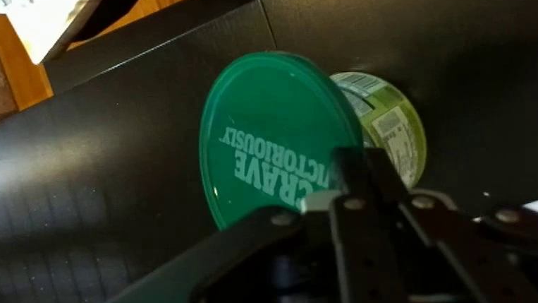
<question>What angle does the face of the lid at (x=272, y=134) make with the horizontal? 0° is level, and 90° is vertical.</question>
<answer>9 deg</answer>
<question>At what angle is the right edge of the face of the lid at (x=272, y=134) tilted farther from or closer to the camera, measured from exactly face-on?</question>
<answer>closer by 38 deg</answer>
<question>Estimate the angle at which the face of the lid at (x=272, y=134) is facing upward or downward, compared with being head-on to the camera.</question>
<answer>down by 10 deg</answer>
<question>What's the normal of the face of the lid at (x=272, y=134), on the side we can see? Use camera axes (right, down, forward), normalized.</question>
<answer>(-0.62, 0.17, -0.77)</answer>
